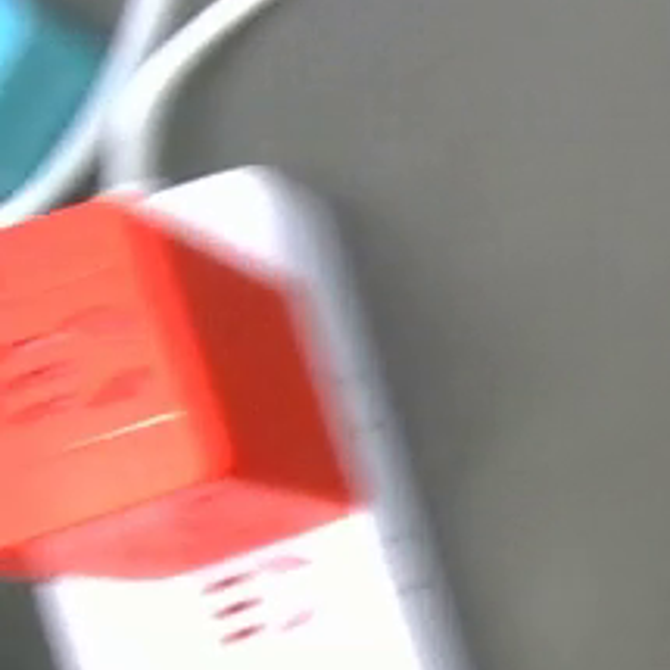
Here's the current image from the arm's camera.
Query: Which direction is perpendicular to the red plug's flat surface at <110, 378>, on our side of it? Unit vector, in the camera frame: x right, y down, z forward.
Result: [-0.44, -0.20, -0.87]
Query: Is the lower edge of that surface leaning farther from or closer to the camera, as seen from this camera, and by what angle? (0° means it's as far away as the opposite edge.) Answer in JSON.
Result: {"direction": "closer", "degrees": 11}
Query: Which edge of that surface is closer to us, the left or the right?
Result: The right edge.
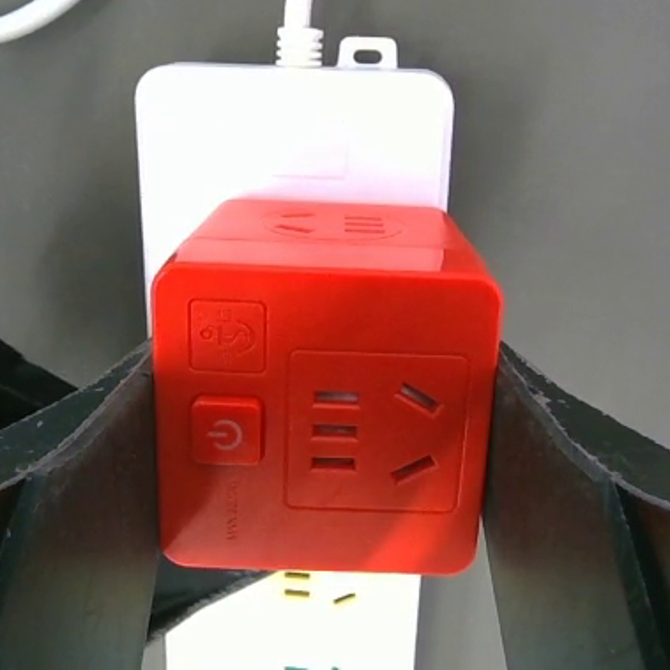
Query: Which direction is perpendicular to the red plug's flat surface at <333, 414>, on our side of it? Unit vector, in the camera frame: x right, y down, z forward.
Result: [0.00, 0.36, -0.93]
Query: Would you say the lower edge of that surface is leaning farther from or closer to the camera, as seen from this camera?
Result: Farther.
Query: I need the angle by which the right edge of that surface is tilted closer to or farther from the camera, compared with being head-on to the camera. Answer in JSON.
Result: {"direction": "none", "degrees": 0}
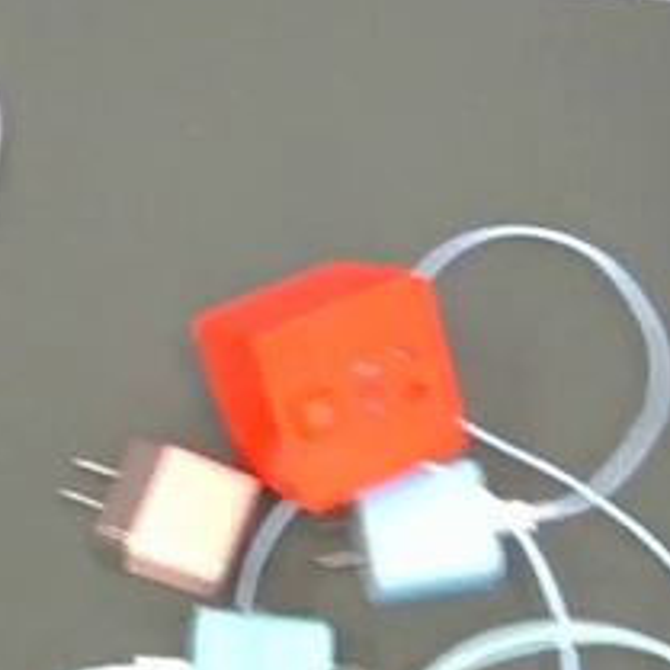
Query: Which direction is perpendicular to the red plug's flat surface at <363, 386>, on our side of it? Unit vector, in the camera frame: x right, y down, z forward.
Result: [0.34, 0.02, -0.94]
